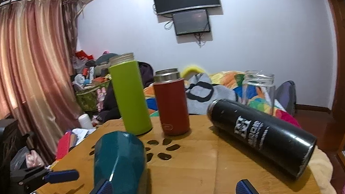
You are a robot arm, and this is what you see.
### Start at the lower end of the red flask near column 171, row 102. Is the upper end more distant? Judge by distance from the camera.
No

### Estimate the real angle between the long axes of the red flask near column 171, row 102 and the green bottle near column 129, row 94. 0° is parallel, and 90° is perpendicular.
3 degrees

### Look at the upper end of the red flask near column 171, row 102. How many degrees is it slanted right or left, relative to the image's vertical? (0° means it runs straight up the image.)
Left by 11 degrees

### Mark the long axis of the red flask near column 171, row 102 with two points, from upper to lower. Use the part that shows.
column 165, row 69 and column 178, row 135

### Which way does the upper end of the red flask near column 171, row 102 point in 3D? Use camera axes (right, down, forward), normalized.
[-0.19, -0.96, -0.20]

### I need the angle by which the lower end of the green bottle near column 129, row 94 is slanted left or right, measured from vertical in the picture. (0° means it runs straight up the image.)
Right by 13 degrees

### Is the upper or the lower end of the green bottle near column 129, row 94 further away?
Lower

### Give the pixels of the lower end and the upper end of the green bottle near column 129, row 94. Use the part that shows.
column 139, row 134 and column 121, row 54

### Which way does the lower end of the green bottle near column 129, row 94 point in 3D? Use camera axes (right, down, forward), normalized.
[0.15, 0.96, 0.22]

